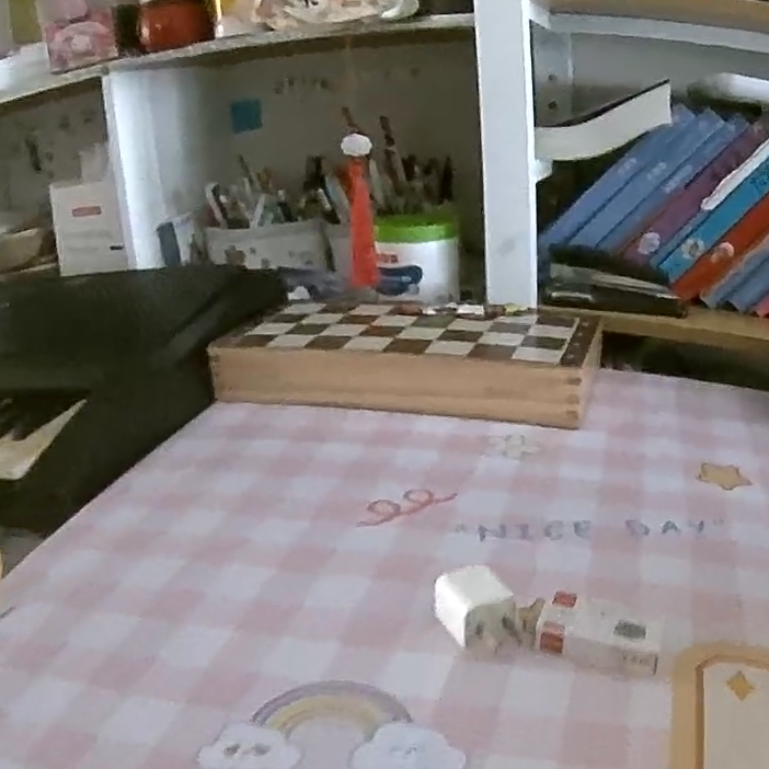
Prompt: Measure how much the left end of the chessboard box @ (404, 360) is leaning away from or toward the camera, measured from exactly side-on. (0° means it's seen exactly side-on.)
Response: away by 18 degrees

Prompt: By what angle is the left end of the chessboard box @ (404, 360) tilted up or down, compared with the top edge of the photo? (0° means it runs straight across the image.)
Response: up by 4 degrees

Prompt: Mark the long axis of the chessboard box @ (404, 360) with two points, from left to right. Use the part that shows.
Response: (208, 353) and (598, 377)

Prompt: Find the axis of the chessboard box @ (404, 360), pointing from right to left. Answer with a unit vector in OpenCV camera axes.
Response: x=-0.95, y=-0.06, z=0.31

